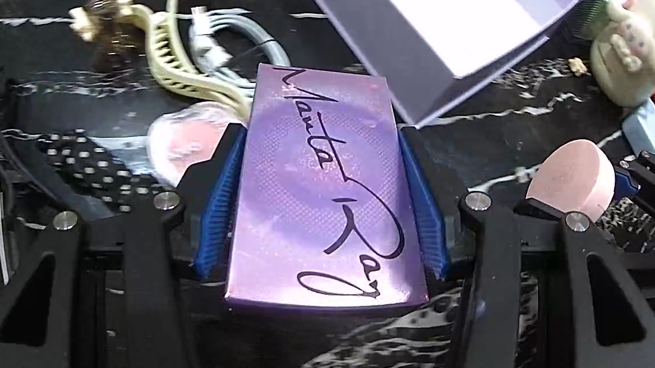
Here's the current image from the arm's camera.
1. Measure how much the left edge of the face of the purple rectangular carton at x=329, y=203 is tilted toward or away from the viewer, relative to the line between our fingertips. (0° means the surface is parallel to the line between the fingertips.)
9 degrees toward the viewer
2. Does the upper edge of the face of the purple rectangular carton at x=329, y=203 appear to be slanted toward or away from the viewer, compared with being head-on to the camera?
Away from the viewer
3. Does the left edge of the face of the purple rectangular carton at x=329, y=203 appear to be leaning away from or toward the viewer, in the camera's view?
Toward the viewer
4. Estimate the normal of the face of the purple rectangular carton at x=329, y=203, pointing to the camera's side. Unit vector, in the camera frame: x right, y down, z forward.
[0.19, -0.51, -0.84]
